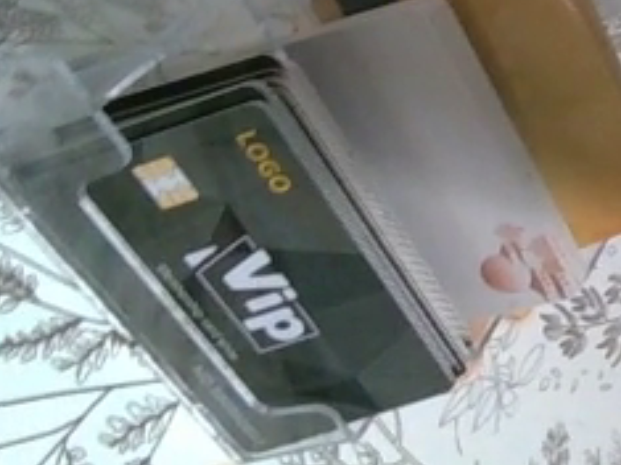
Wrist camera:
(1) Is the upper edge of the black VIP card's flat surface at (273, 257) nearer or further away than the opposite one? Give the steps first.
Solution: Normal (right, down, forward): [-0.23, 0.59, -0.77]
Result: Nearer.
